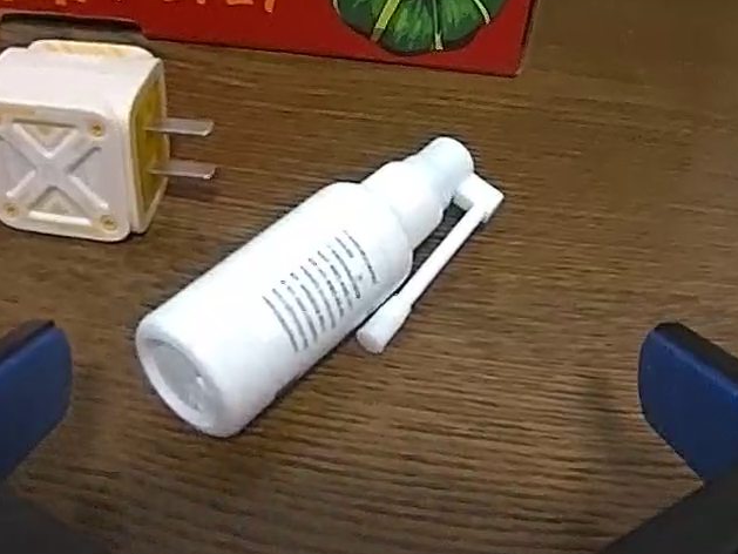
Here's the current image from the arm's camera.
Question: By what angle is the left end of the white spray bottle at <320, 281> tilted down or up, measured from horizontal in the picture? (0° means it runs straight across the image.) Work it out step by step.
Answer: Ends: left <157, 393>; right <481, 166>
Result: down by 35°

